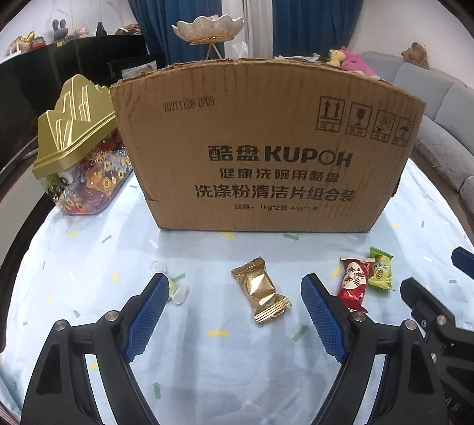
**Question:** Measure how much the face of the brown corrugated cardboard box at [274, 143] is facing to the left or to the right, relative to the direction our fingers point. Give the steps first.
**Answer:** Normal (right, down, forward): (-0.06, 0.73, -0.68)
Fingers: (-0.02, -0.22, 0.98)
Result: Left by 5°

